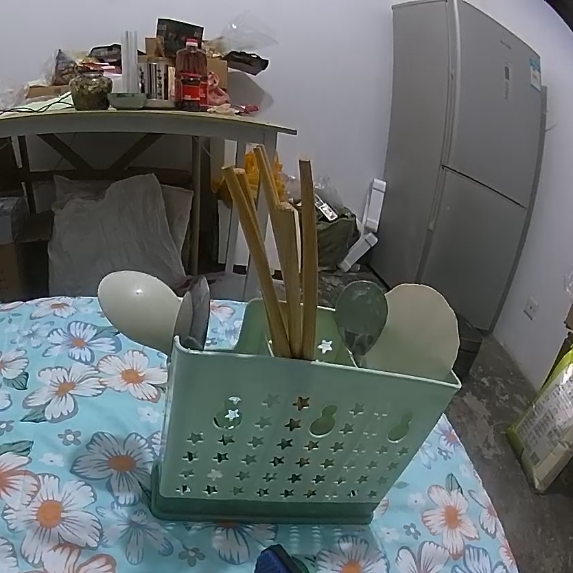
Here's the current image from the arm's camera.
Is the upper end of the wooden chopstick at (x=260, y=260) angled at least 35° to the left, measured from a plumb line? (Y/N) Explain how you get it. Ends: upper (x=229, y=165); lower (x=283, y=358)
Axis, lower to upper (right, down, forward): [-0.16, -0.84, -0.52]
Up: [0.24, -0.89, -0.40]
Result: N
